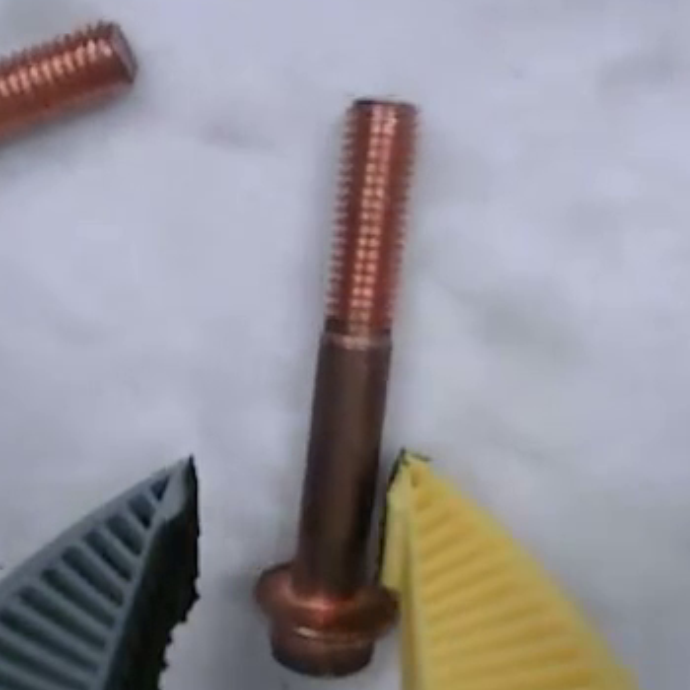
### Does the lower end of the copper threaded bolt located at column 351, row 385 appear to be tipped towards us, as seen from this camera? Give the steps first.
Ends: lower column 319, row 676; upper column 383, row 101
Axis, upper to lower (right, down, forward): x=-0.11, y=0.98, z=0.18
Result: no

